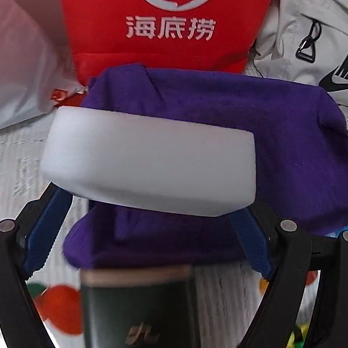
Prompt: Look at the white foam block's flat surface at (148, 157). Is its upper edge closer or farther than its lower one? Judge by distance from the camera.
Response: Farther

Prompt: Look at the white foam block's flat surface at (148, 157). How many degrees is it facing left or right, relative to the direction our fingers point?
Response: 0 degrees

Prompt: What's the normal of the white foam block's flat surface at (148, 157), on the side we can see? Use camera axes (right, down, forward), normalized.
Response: [0.13, -0.15, -0.98]

